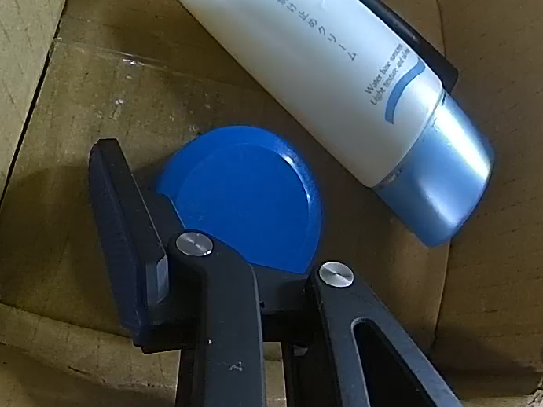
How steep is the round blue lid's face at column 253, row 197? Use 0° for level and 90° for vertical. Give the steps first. Normal (right, down, forward): (0.41, -0.12, -0.90)
Up: (0.43, -0.15, -0.89)
Result: 2°
